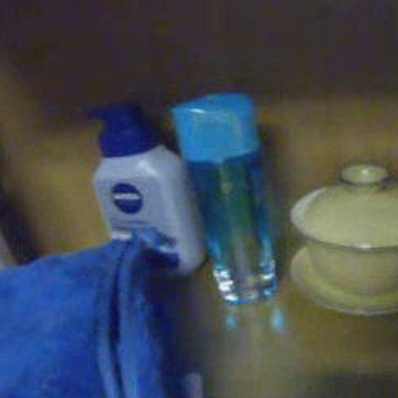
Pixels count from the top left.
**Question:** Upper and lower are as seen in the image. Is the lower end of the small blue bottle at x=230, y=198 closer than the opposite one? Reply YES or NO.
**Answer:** NO

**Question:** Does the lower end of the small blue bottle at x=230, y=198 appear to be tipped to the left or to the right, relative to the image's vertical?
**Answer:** to the right

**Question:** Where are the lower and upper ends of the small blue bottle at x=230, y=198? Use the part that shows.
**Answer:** x=254, y=302 and x=208, y=95

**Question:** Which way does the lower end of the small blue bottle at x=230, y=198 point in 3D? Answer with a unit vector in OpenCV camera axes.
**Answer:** (0.21, 0.87, 0.43)

